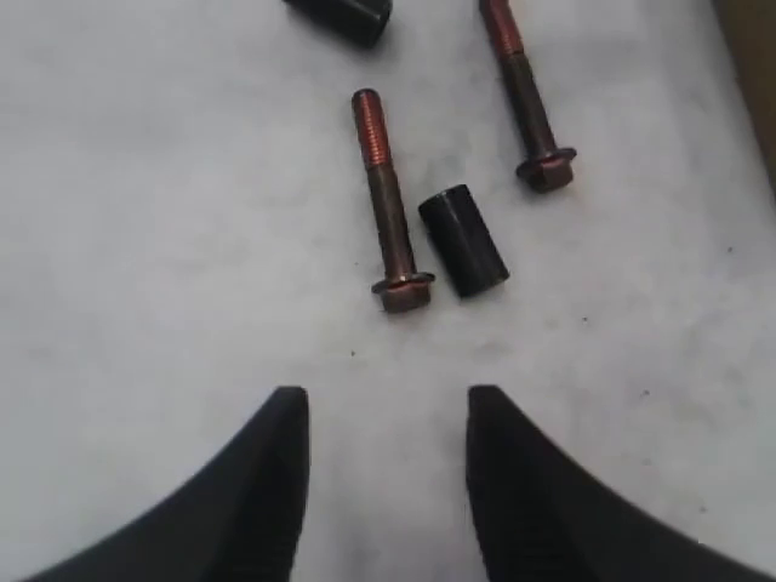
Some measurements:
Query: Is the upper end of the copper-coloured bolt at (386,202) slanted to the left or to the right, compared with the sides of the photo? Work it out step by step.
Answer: Ends: upper (364,89); lower (408,310)
Result: Left.
